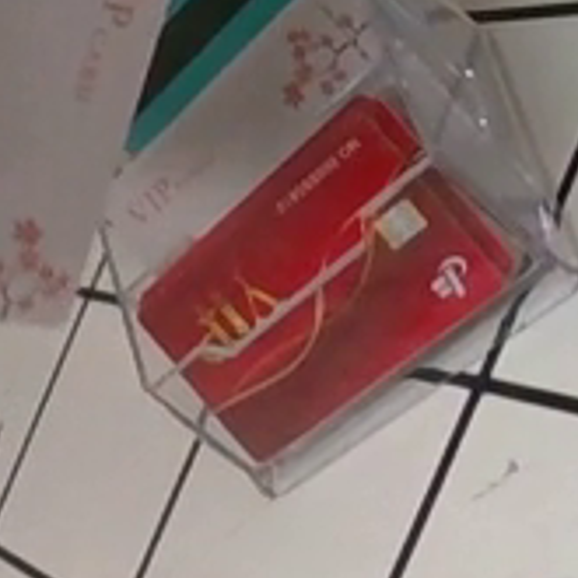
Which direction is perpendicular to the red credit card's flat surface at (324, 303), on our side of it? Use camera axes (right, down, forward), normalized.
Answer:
[-0.28, 0.28, -0.92]
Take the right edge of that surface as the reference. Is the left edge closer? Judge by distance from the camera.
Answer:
no
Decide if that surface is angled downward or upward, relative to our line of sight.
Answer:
down
